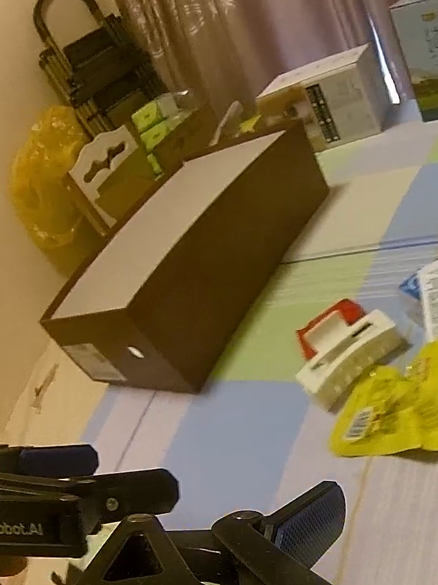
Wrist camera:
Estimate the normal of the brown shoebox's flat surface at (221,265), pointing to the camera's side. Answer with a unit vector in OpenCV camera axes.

(0.69, -0.03, -0.73)

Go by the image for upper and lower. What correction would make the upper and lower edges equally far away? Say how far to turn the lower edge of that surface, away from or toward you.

turn it 4 degrees away from me

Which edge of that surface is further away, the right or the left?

right

